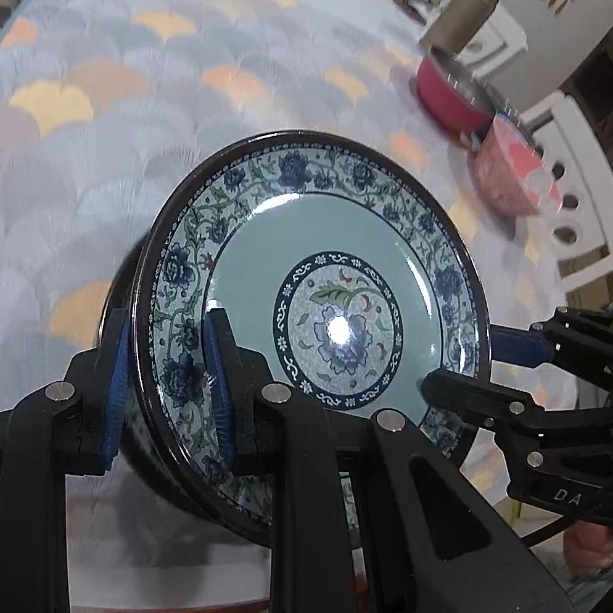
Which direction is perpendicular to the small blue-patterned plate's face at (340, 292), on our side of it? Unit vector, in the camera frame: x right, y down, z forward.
[0.50, -0.22, -0.84]
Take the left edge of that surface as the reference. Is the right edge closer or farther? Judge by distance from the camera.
farther
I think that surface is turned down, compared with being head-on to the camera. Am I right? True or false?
false
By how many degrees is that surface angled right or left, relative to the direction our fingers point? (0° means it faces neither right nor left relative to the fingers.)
right by 12 degrees
